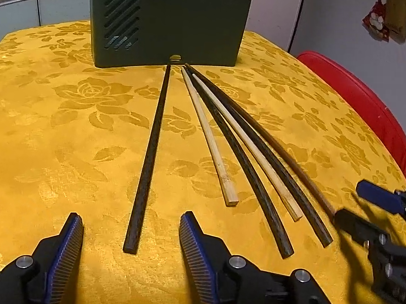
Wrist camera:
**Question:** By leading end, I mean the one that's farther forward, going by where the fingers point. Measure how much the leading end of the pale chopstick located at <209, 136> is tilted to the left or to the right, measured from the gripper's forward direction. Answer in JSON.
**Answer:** {"direction": "none", "degrees": 0}

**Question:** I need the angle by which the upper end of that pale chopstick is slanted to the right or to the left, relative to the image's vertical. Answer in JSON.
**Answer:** {"direction": "left", "degrees": 20}

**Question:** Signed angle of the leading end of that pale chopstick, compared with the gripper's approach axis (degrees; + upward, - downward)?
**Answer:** 32

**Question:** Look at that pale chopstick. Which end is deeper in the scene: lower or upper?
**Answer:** the upper end

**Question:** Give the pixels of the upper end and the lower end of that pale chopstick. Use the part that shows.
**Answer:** <181, 68> and <232, 206>

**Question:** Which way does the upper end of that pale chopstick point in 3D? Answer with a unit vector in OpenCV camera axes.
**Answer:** [-0.21, -0.71, 0.68]

